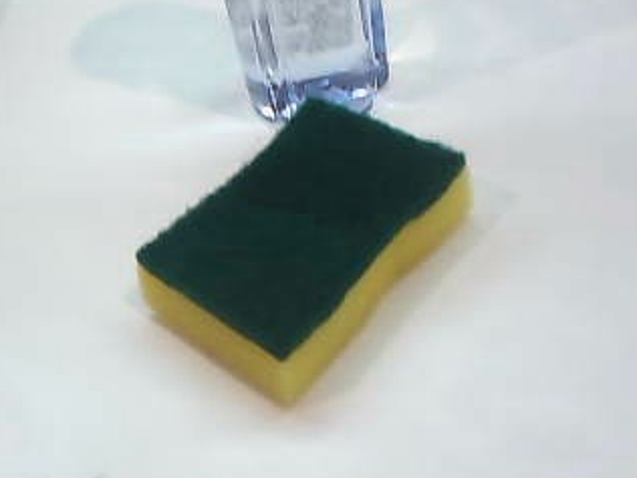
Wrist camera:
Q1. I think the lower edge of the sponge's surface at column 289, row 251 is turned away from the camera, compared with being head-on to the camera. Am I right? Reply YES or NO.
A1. NO

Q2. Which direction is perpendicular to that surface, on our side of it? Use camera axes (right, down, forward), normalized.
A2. [-0.08, -0.63, -0.77]

